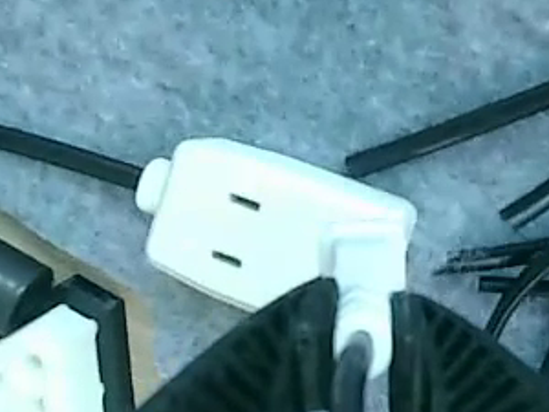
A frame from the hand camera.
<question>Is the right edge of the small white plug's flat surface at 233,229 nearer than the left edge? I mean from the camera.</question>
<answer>yep</answer>
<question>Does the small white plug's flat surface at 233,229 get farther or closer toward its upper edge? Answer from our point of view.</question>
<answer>closer</answer>
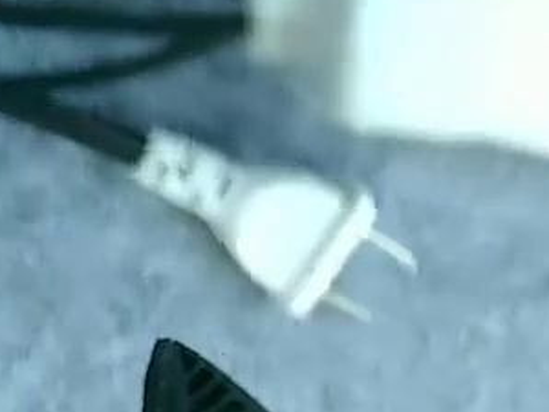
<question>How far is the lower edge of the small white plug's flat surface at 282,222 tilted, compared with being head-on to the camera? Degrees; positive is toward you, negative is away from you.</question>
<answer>-19</answer>
